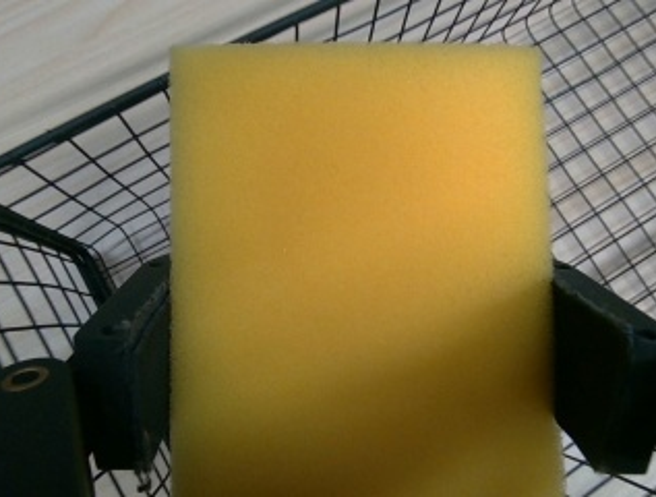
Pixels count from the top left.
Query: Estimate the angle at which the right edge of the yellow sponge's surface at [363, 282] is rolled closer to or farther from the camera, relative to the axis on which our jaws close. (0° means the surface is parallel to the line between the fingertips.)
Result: Farther by 3 degrees
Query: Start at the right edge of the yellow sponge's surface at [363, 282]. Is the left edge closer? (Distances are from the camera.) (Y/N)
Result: Y
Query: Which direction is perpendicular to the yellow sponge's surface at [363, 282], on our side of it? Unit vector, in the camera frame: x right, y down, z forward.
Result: (0.08, -0.01, -1.00)
